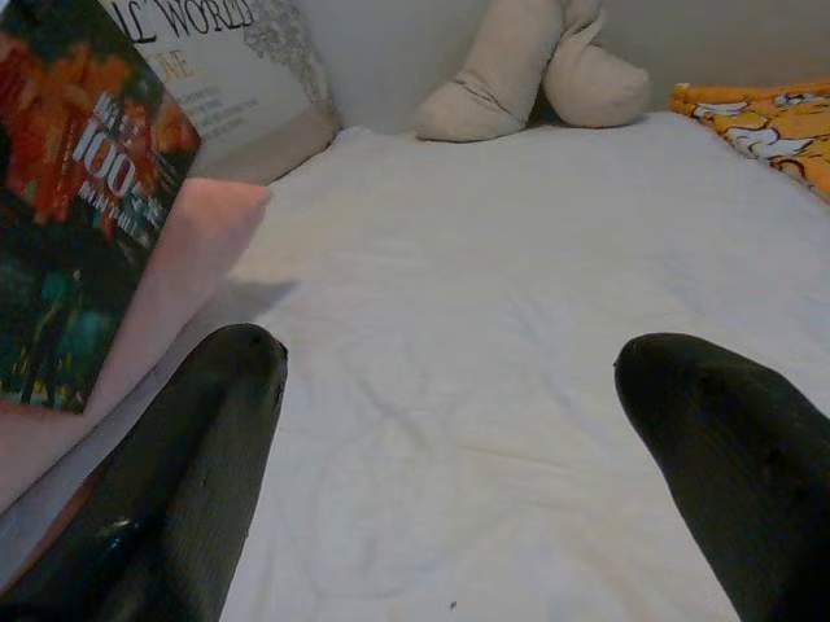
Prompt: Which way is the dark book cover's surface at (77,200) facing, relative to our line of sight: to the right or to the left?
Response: right

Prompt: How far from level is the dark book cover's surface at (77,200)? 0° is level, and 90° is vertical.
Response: 88 degrees

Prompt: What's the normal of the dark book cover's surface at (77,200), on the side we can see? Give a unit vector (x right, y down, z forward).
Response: (0.97, 0.04, -0.22)

